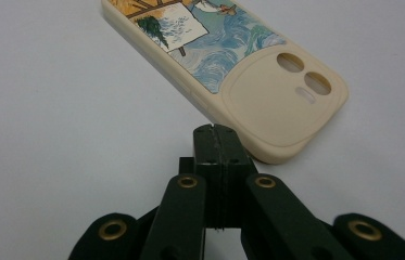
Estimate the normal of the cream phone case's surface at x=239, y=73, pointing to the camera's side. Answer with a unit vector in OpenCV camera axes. (0.12, -0.46, -0.88)
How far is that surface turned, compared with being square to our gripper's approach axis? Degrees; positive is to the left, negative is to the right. -6
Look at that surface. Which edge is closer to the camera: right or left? The left edge
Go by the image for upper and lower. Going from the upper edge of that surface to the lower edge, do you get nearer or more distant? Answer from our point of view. Nearer
